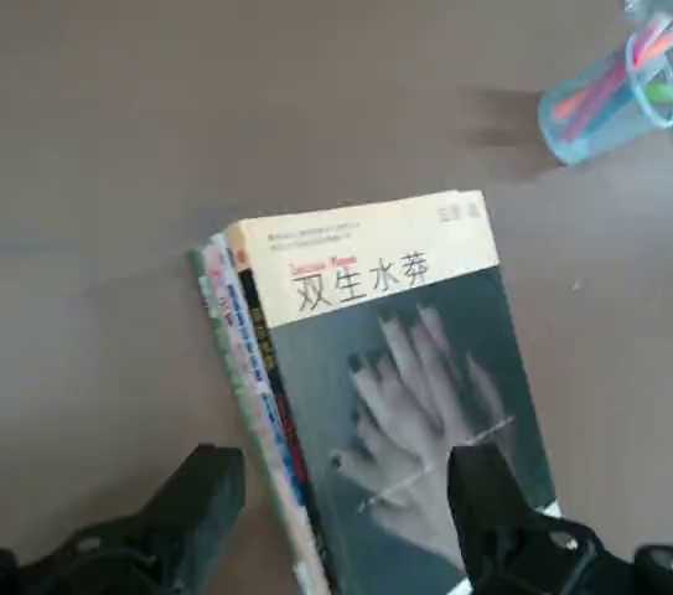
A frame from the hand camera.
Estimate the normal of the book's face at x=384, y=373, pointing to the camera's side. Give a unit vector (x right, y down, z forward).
(0.51, -0.17, -0.84)
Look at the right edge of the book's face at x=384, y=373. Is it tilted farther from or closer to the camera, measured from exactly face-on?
farther
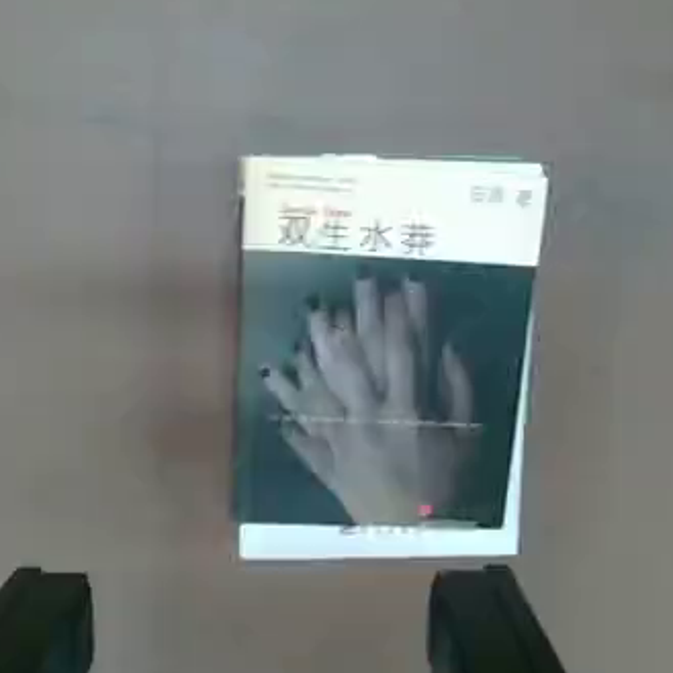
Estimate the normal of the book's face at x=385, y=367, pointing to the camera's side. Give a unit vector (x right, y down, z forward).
(0.09, 0.21, -0.97)
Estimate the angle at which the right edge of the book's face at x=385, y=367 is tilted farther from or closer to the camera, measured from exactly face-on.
9 degrees farther
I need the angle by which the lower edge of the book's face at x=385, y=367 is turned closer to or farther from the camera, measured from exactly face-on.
14 degrees farther
